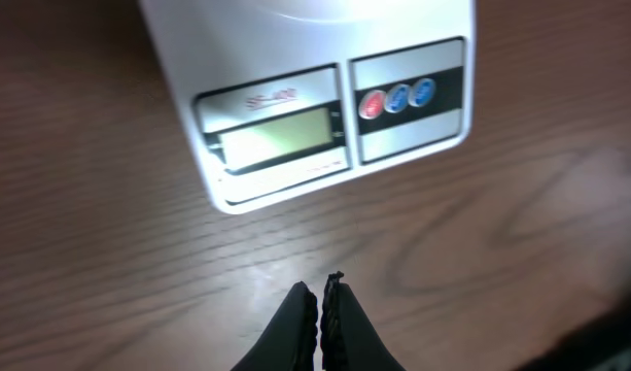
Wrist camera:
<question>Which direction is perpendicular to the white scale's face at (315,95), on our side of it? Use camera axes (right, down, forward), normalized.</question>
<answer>x=0.32, y=0.39, z=-0.86</answer>
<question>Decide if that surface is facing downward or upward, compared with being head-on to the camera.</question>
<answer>Down</answer>
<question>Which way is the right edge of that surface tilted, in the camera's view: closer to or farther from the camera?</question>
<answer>Farther</answer>
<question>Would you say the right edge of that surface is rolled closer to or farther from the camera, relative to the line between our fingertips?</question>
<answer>Farther</answer>
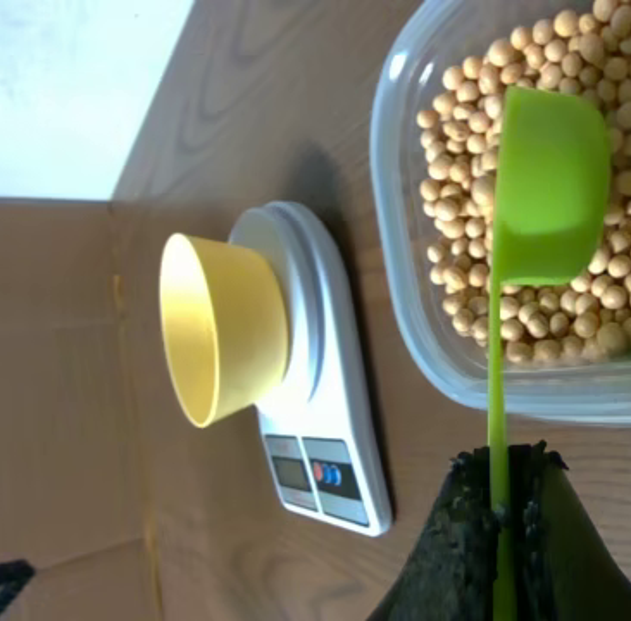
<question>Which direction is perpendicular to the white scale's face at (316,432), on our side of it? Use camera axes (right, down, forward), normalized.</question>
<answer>x=-0.88, y=0.21, z=-0.43</answer>
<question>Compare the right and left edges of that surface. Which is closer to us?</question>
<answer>Right</answer>
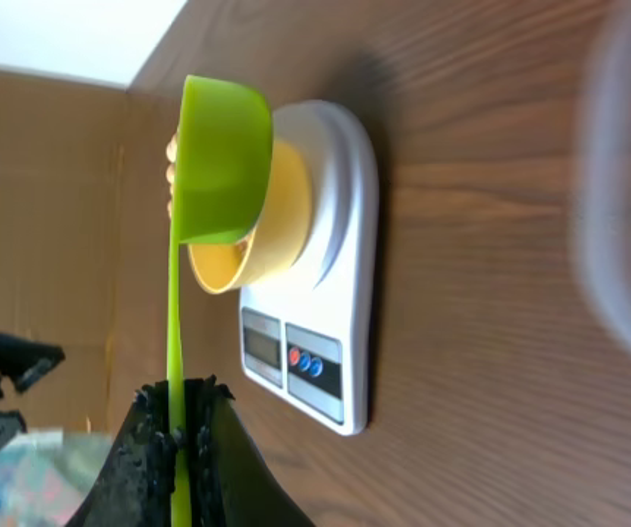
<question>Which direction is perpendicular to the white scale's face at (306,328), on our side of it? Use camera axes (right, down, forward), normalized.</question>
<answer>x=-0.83, y=0.07, z=-0.56</answer>
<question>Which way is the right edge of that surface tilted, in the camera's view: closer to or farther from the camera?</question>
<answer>Closer</answer>
